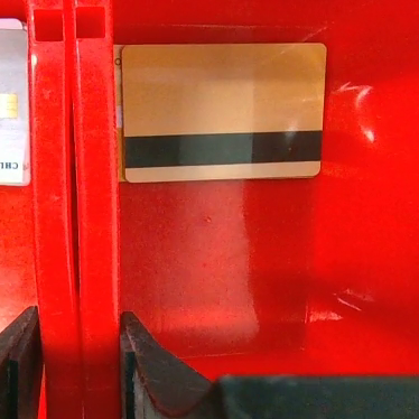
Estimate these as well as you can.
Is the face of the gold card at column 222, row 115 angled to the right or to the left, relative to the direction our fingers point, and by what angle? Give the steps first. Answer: Normal (right, down, forward): x=0.32, y=0.03, z=-0.95
Fingers: x=-0.16, y=-0.69, z=0.71
Result: 6° to the right
